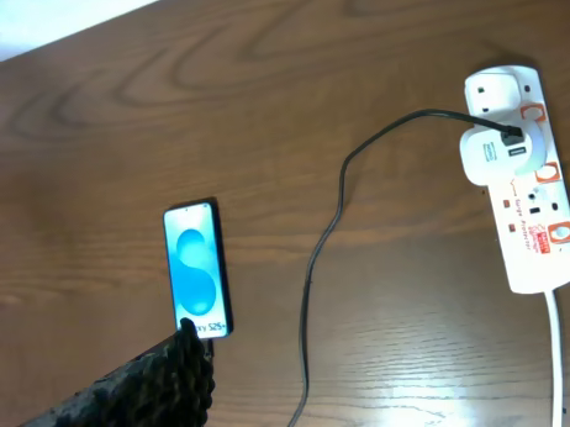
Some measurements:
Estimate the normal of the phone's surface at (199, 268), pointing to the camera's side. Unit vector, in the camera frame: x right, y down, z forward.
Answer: x=-0.52, y=0.00, z=-0.86
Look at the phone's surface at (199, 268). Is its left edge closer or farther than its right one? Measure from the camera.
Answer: farther
